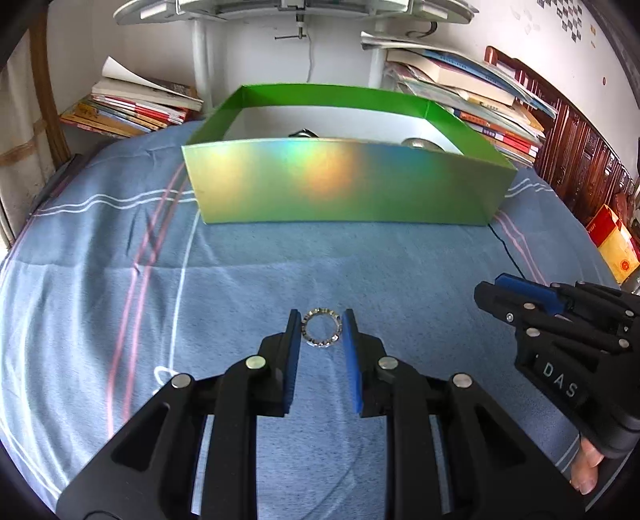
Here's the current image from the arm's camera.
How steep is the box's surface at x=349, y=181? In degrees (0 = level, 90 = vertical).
89 degrees.
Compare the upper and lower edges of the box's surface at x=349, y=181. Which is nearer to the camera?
Upper.
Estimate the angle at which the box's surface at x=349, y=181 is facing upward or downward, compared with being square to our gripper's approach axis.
Down by 36 degrees.
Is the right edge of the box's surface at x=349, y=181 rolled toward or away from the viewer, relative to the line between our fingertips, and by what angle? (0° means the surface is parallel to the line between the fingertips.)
Away by 4 degrees.
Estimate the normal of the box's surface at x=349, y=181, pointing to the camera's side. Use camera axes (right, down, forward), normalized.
(0.07, 0.80, -0.60)
